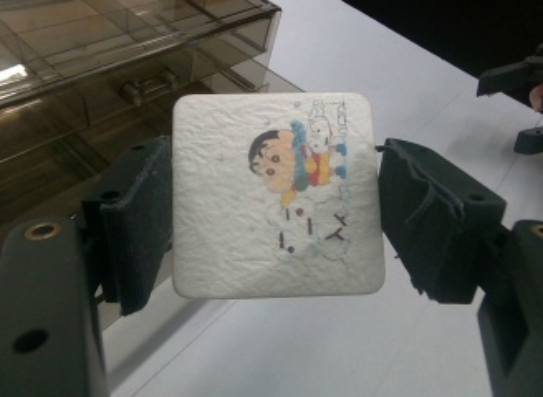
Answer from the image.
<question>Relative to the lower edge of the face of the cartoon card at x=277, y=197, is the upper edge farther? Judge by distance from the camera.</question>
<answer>Yep</answer>
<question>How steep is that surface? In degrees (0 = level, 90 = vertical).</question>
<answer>29°</answer>
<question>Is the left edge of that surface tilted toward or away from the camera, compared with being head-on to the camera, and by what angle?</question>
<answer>5° toward</answer>
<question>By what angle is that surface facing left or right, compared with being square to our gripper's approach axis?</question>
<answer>2° right</answer>
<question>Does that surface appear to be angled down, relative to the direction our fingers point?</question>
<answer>Nope</answer>
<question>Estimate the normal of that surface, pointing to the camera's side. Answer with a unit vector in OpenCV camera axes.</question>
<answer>x=0.08, y=-0.20, z=-0.98</answer>
